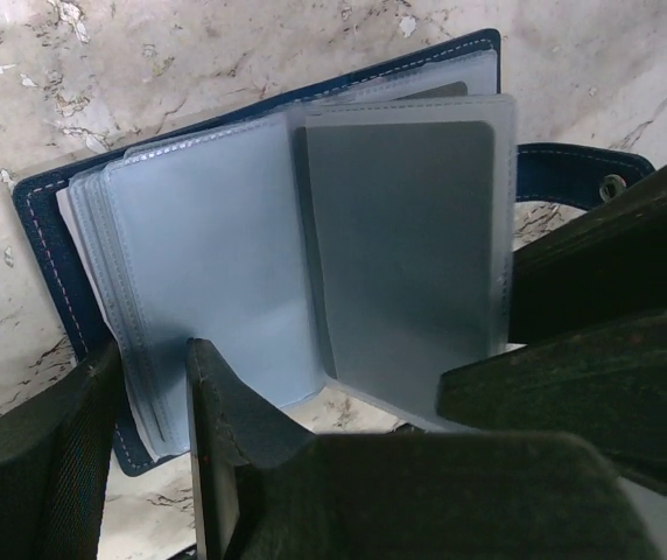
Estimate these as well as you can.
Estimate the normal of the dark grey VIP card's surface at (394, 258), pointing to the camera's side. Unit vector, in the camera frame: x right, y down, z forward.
[-0.71, 0.34, -0.62]
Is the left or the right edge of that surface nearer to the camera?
the right edge
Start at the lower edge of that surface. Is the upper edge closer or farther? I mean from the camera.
closer
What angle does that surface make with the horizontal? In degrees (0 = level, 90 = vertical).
81°
